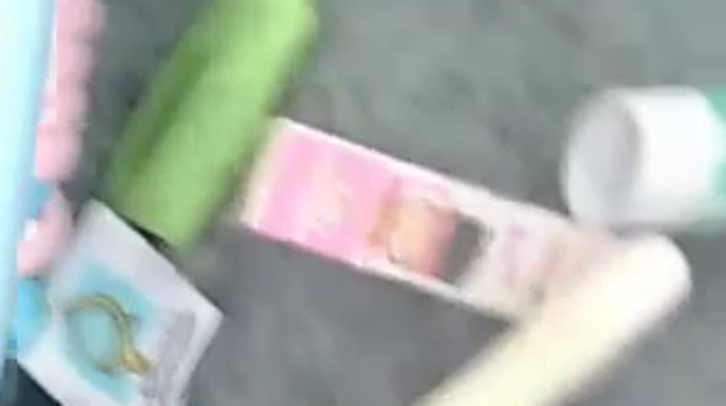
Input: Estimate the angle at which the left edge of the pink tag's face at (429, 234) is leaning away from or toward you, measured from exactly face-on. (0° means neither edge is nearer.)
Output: 27° toward me
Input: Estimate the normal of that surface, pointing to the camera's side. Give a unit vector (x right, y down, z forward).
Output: [0.41, 0.00, -0.91]
